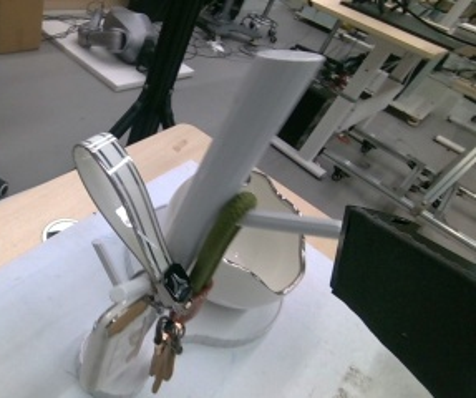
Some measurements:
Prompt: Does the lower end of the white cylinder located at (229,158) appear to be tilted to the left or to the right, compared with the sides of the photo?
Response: Left.

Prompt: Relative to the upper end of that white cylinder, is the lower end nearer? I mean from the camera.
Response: No.

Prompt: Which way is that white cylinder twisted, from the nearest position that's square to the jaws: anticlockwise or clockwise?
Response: Clockwise.

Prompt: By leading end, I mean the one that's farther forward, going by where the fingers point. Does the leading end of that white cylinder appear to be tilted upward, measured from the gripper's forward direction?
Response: No.

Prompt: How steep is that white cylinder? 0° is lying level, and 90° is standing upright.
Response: 88°.

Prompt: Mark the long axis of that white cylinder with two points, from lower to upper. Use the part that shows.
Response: (169,257) and (298,44)

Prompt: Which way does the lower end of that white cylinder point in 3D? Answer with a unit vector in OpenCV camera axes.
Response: (-0.46, 0.69, 0.56)

